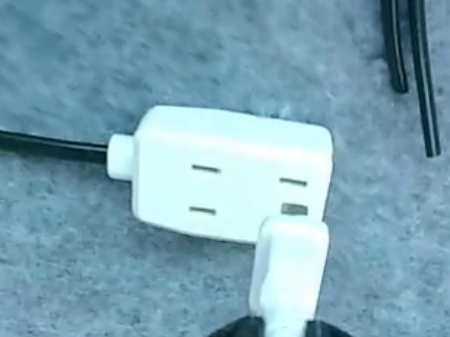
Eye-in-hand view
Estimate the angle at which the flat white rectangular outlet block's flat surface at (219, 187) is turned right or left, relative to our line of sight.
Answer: 14 degrees left
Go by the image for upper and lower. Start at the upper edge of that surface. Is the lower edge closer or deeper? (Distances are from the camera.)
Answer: deeper
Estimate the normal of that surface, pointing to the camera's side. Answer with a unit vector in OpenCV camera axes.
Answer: (-0.21, 0.35, -0.91)
